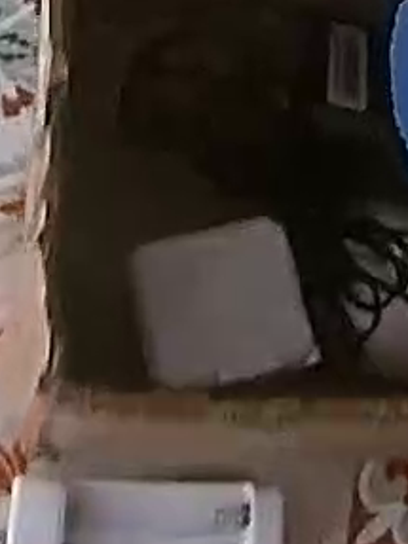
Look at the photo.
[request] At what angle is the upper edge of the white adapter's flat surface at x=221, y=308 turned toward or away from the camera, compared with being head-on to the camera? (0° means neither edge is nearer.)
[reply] 14° away
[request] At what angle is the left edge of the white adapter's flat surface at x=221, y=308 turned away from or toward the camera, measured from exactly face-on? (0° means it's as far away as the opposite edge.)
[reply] 4° toward
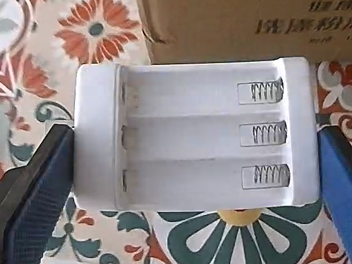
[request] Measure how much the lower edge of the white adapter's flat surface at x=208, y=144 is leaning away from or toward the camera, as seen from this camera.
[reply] 4° toward
